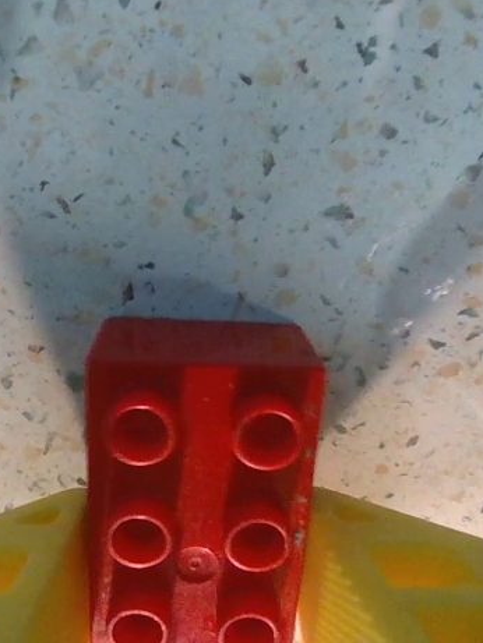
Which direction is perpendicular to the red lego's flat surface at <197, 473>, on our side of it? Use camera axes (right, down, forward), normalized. (0.10, 0.26, -0.96)
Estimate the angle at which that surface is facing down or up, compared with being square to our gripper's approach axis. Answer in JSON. {"direction": "up", "degrees": 12}
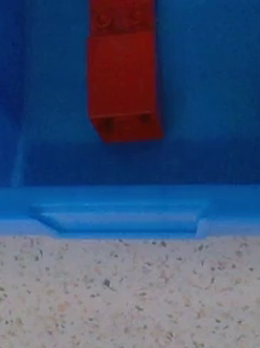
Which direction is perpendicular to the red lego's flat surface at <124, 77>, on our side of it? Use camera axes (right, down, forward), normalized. (-0.14, -0.33, -0.93)
